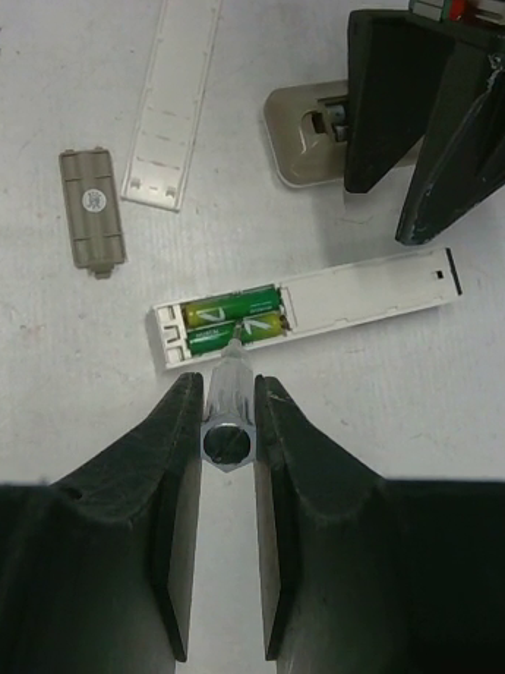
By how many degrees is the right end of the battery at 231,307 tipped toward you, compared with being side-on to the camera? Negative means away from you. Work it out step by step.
Ends: right 279,296; left 183,317
Axis, left to right (right, down, forward): (0.94, -0.22, 0.27)
Result: -15

